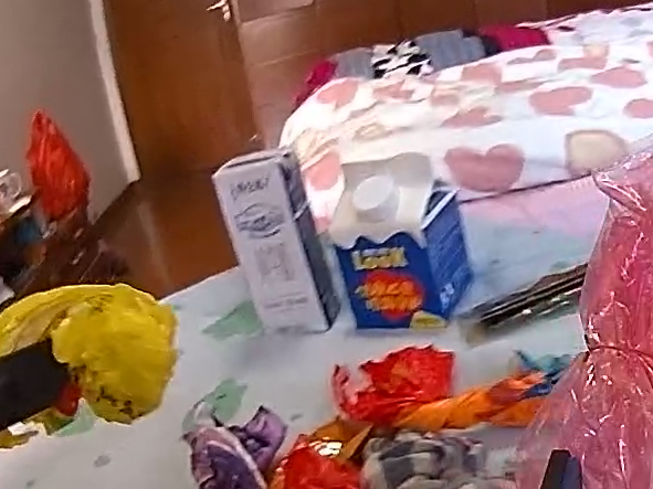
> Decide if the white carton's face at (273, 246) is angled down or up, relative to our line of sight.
Down
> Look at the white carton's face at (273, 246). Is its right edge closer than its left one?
Yes
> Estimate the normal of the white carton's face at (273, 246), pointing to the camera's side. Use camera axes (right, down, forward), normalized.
[-0.30, 0.40, -0.87]
